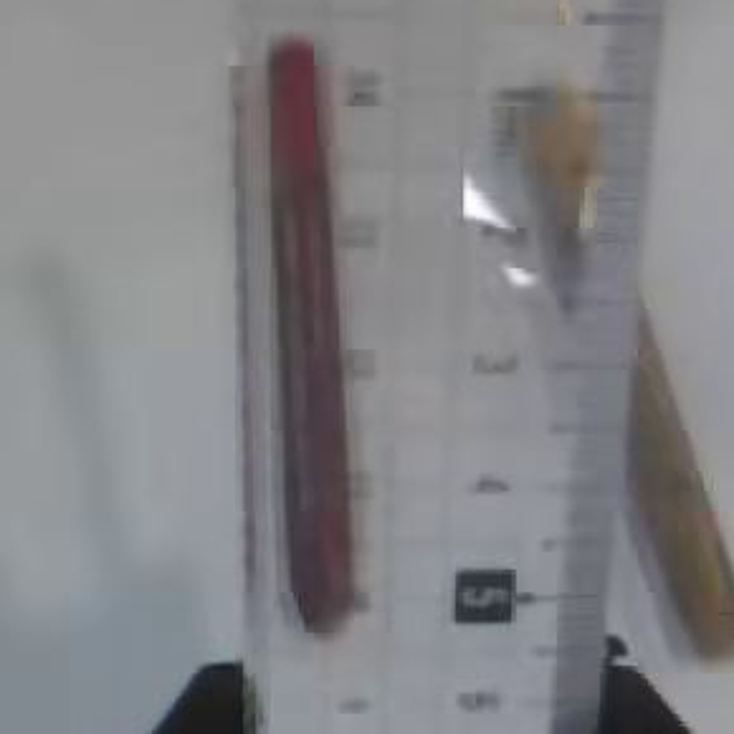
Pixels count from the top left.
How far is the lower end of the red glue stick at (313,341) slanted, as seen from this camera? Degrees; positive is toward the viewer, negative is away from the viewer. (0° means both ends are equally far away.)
-20
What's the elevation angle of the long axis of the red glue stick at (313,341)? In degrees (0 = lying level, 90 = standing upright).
37°
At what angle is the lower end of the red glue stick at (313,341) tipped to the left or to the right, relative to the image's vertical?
to the right by 3°
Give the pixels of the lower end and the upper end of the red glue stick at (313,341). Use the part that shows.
(327,631) and (297,38)
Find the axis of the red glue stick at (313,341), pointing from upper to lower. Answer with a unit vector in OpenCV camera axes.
x=0.03, y=0.94, z=0.35
